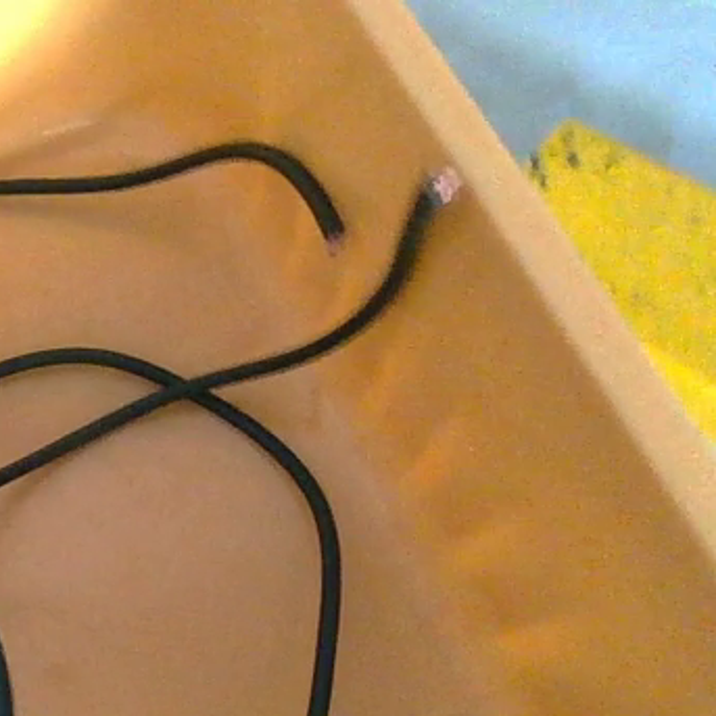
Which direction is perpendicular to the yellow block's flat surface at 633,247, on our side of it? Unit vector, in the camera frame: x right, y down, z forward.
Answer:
[0.08, -0.39, -0.92]
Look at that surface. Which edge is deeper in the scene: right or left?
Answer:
Right.
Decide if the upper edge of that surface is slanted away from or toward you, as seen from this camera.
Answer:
Away.
